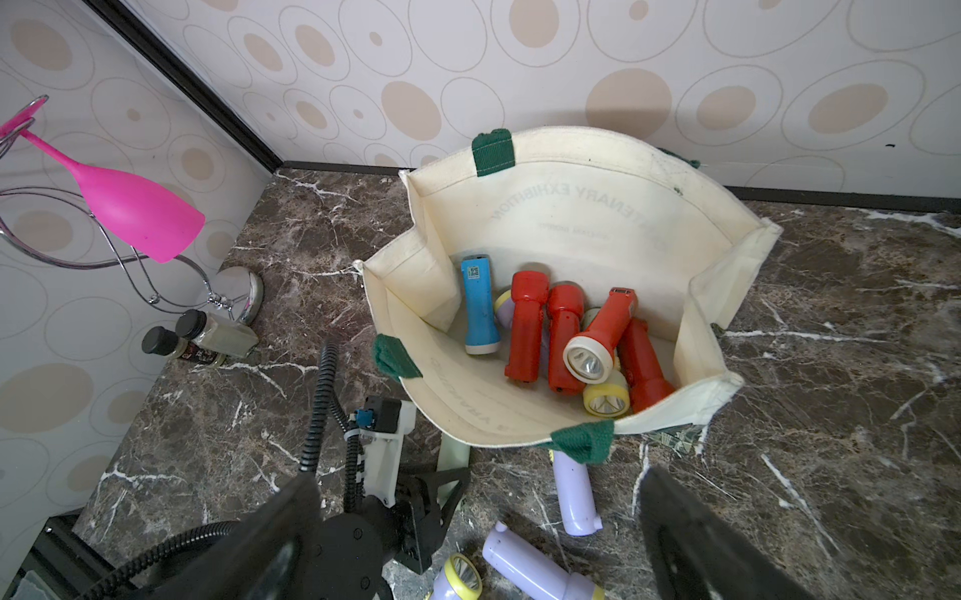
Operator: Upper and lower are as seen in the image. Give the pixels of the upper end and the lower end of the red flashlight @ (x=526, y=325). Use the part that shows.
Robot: (x=530, y=270) and (x=523, y=382)
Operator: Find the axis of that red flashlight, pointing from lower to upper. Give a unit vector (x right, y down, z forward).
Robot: x=0.10, y=-0.97, z=0.21
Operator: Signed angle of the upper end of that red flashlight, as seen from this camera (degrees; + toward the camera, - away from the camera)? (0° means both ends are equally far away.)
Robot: -9
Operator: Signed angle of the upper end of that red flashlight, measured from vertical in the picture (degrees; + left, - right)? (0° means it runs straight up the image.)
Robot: -4
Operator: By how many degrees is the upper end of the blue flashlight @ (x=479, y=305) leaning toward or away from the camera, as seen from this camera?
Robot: 0°
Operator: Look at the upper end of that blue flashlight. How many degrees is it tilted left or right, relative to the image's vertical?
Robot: 7° left
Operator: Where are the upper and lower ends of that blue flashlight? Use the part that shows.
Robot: (x=473, y=256) and (x=485, y=354)
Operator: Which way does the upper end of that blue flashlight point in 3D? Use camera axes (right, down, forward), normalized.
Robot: x=-0.12, y=-0.99, z=0.01
